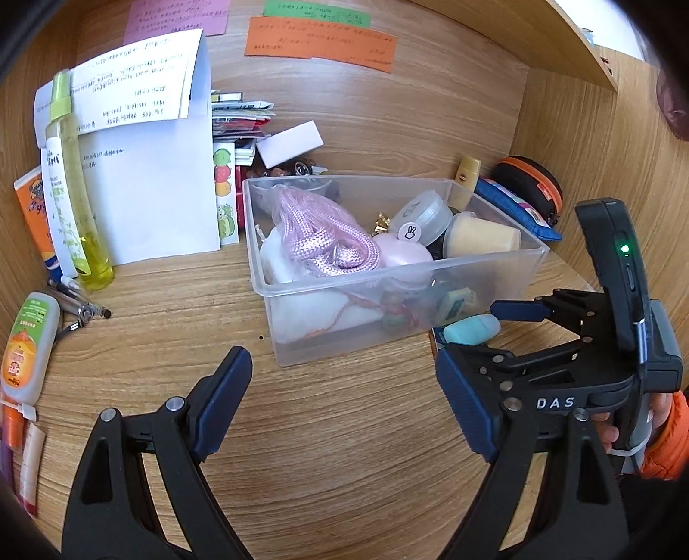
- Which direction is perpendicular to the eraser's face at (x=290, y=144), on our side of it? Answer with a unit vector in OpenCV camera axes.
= (0.30, 0.40, -0.87)
